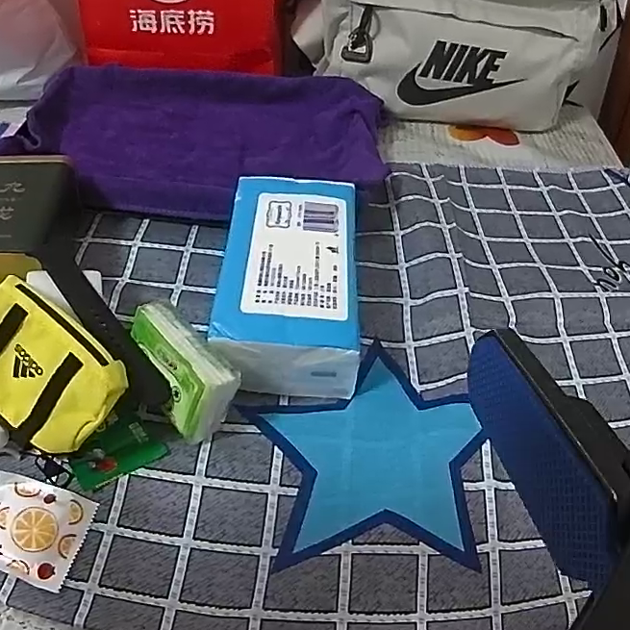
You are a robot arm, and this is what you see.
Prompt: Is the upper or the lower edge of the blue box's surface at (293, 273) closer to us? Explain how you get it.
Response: Normal (right, down, forward): [0.08, -0.63, -0.77]
Result: lower

